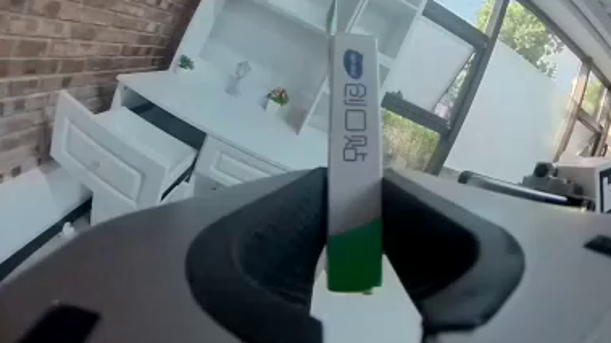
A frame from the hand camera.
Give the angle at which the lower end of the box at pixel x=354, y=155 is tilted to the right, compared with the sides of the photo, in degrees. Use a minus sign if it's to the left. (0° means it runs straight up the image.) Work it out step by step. Ends: lower x=353, y=292; upper x=354, y=32
Result: 0
